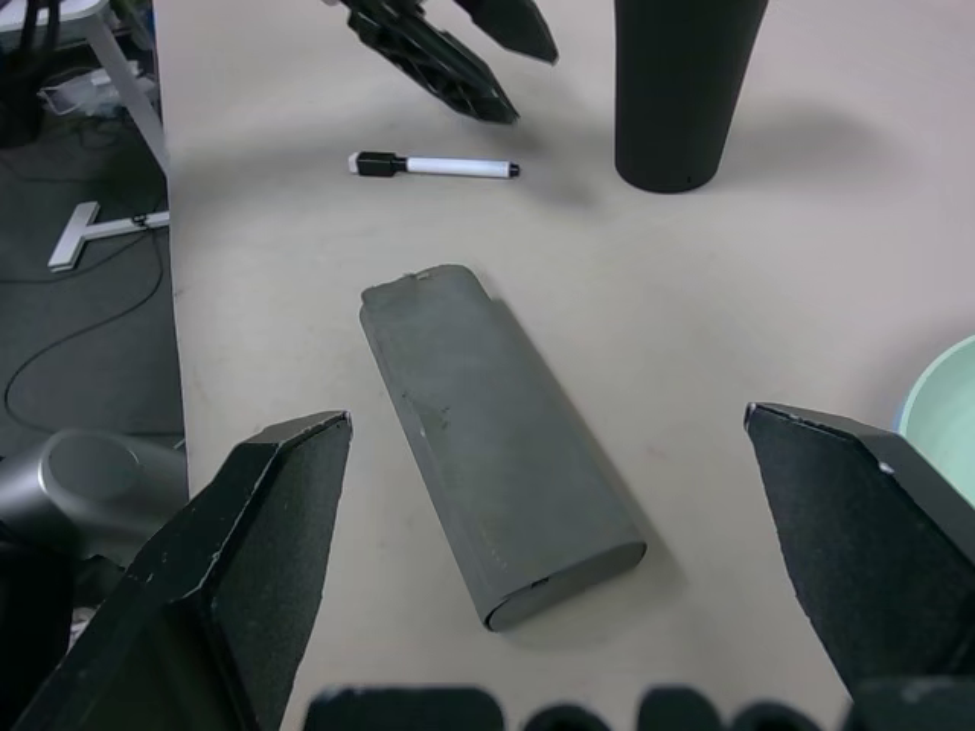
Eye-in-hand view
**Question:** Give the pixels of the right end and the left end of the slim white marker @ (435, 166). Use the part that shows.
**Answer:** (520, 170) and (349, 162)

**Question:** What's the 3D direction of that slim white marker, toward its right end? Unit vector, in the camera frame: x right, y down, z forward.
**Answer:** x=0.97, y=0.12, z=-0.22

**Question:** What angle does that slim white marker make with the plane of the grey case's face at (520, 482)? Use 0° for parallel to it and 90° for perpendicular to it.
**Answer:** 0 degrees

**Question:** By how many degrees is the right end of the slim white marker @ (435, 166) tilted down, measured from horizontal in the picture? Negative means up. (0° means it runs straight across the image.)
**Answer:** 3

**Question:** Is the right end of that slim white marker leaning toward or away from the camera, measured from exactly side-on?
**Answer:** toward the camera

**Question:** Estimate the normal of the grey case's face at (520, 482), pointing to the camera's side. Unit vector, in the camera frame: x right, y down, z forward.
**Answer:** x=-0.09, y=-0.67, z=-0.74

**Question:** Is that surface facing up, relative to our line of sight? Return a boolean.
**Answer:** true

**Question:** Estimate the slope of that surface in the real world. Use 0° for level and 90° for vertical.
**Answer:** 5 degrees

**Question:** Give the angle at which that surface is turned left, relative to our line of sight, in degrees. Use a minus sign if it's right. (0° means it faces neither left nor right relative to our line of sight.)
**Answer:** 3

